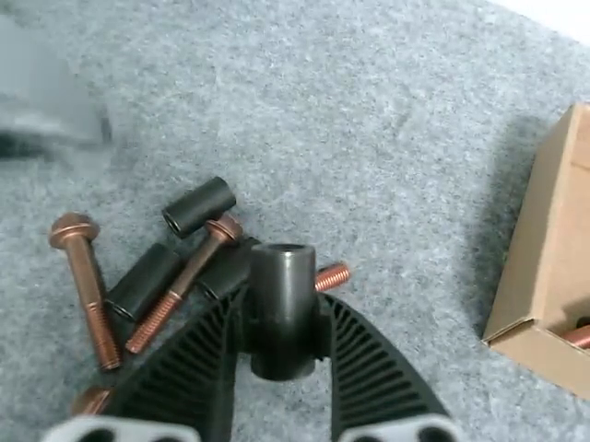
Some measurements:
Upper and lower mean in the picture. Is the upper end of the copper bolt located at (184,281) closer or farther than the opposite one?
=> farther
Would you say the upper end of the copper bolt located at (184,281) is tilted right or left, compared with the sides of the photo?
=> right
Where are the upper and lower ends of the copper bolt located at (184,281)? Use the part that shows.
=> (231,216) and (132,353)
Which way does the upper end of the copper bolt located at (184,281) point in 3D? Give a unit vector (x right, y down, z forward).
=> [0.49, -0.77, 0.41]
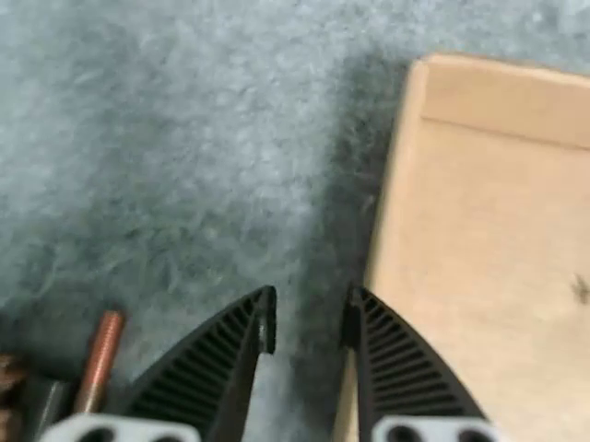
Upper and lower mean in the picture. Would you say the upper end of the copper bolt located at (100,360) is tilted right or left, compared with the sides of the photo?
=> right
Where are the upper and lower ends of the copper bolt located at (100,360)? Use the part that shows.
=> (114,311) and (85,413)
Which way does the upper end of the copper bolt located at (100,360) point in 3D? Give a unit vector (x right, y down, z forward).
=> [0.20, -0.96, 0.19]
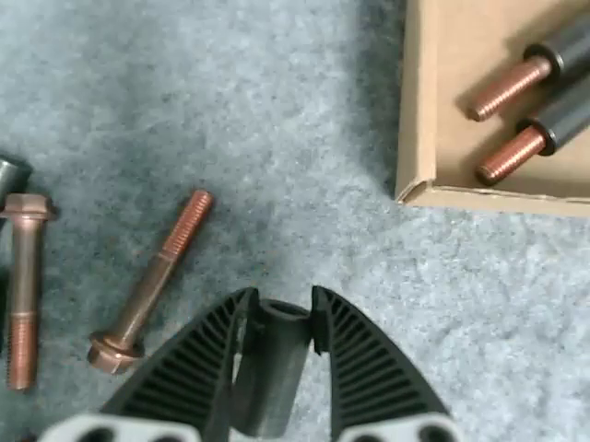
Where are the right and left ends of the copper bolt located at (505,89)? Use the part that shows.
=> (547,59) and (467,116)
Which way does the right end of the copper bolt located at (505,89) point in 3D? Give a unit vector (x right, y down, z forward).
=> [0.80, -0.59, -0.10]
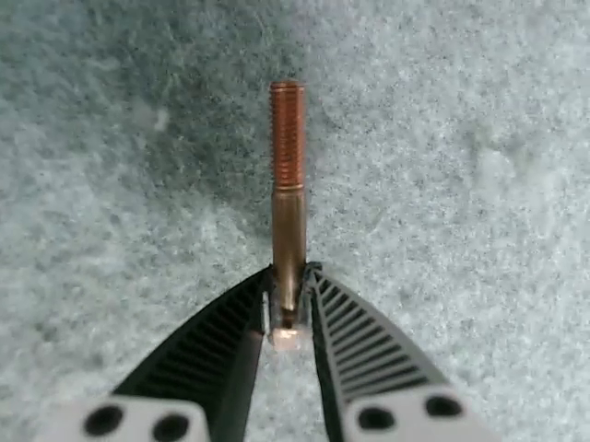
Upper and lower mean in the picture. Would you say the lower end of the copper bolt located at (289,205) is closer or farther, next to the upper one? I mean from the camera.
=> farther
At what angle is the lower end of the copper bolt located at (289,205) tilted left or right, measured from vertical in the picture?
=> 1° right
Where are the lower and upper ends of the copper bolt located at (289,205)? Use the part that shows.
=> (290,327) and (288,81)
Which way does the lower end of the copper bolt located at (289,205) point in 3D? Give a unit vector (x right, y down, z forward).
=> [0.01, 0.98, 0.20]
